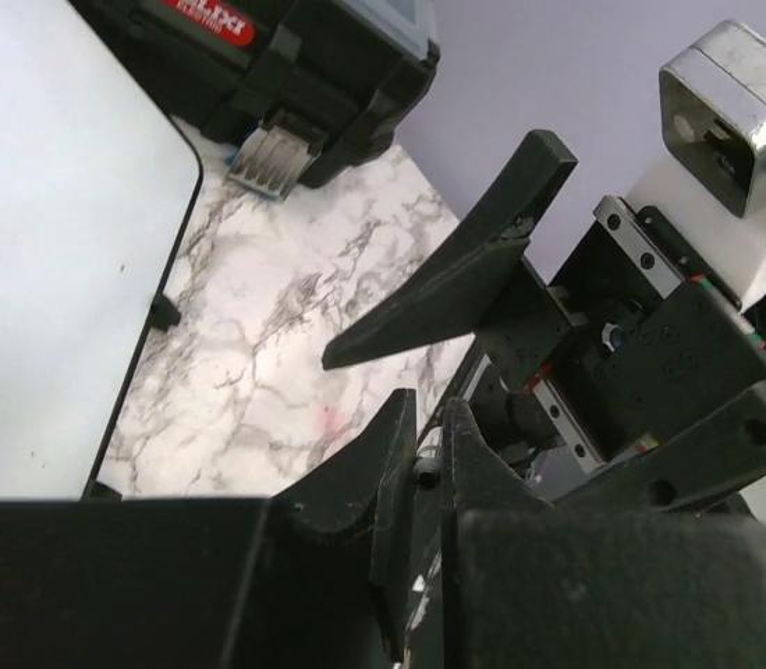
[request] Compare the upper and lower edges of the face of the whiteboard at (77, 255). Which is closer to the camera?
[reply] lower
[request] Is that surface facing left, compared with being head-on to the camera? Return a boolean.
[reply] false
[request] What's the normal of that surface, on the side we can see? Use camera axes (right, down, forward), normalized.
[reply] x=0.93, y=-0.11, z=-0.36
